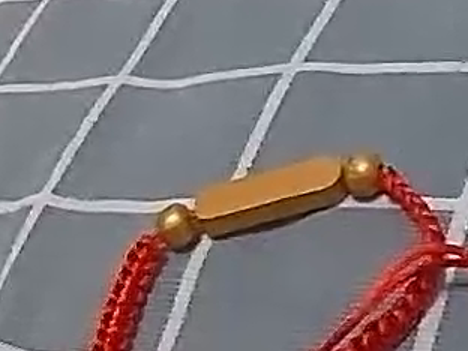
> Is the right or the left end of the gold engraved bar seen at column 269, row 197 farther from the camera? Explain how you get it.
Ends: right column 344, row 177; left column 194, row 218
Axis, left to right (right, down, forward): [0.93, -0.24, -0.28]
Result: left
